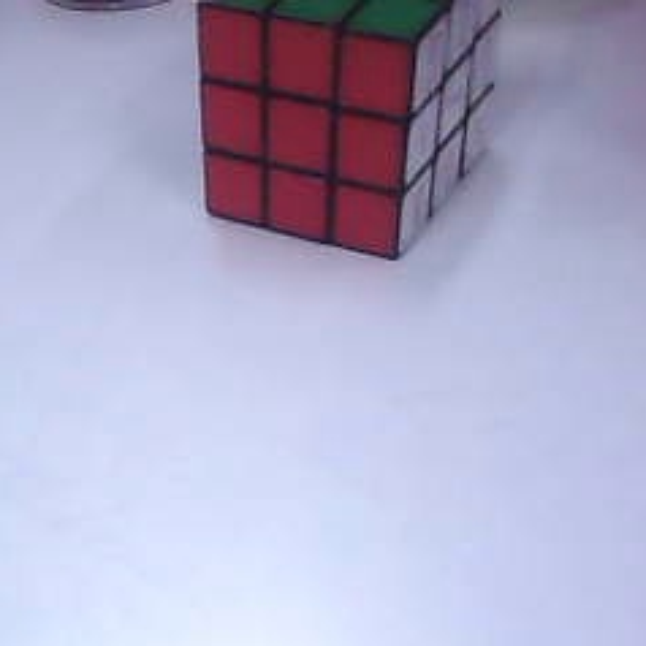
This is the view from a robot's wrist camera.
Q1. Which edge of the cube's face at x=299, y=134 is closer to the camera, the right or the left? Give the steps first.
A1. Normal (right, down, forward): (-0.42, 0.53, -0.73)
Result: the right edge

